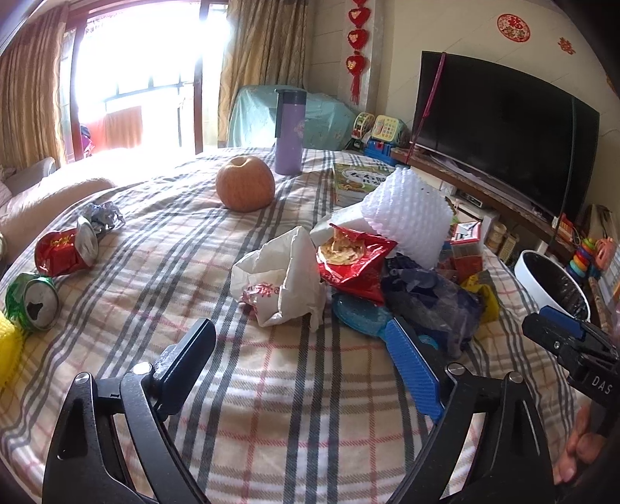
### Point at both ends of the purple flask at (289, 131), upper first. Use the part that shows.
(291, 89) and (287, 175)

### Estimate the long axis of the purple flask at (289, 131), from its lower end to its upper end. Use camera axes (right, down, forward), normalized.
x=0.08, y=-0.81, z=-0.59

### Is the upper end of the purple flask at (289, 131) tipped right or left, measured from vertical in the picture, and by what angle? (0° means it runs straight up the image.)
Right by 3°

